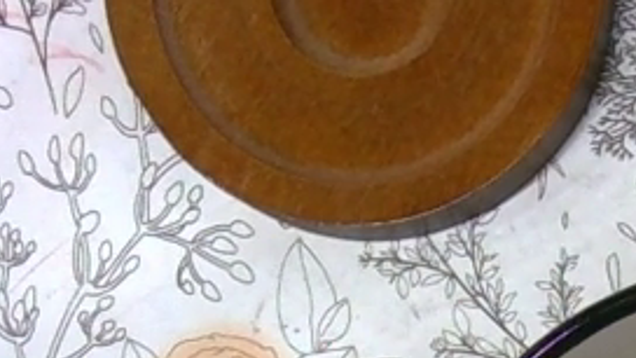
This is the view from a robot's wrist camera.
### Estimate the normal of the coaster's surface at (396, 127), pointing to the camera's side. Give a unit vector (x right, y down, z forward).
x=-0.44, y=-0.35, z=-0.83

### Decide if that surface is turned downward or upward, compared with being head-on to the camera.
Up.

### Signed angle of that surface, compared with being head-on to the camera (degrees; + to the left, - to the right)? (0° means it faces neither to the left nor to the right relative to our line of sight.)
24

